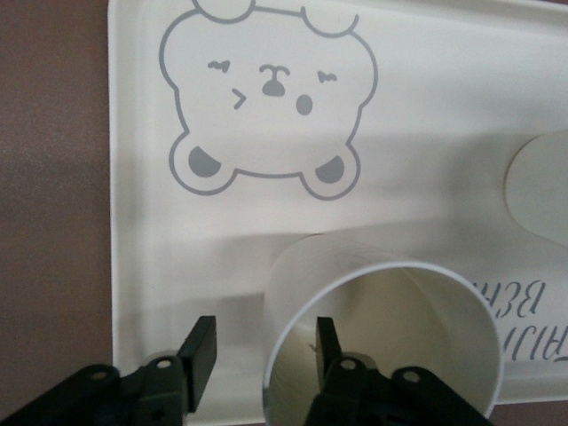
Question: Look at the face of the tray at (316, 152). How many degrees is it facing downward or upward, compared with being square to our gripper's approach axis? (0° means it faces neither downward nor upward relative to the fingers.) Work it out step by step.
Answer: Normal (right, down, forward): (0.17, 0.15, -0.98)
Fingers: (0.01, -0.08, 1.00)
Result: 4° downward

